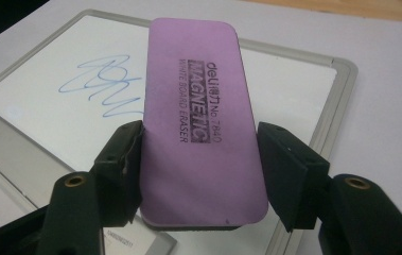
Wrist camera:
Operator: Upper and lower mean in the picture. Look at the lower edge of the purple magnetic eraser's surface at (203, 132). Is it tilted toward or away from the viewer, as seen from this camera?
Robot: Toward.
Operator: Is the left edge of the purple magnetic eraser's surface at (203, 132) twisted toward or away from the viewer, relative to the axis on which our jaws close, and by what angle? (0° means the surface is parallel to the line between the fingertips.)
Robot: 3° toward.
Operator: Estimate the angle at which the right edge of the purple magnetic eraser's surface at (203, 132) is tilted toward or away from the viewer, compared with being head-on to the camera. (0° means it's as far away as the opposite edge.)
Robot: 10° away.
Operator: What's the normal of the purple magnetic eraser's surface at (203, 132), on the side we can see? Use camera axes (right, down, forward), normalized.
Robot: (0.15, -0.44, -0.88)
